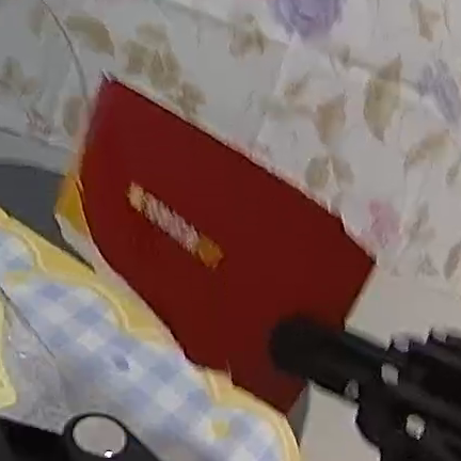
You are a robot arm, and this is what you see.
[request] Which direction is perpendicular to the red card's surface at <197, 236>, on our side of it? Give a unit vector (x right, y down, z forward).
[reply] [-0.47, 0.09, -0.88]
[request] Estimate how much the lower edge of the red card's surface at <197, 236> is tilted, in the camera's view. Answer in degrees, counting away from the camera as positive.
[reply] 6
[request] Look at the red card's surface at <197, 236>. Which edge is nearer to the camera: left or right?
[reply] the right edge
